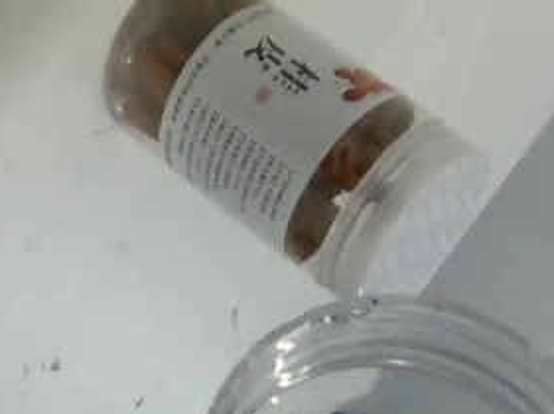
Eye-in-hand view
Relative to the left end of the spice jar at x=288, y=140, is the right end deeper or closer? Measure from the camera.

closer

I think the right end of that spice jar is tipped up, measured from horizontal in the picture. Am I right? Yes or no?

no

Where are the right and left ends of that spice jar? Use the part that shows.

x=451, y=249 and x=120, y=27

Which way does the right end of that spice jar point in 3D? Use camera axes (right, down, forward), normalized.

x=0.77, y=0.52, z=-0.36

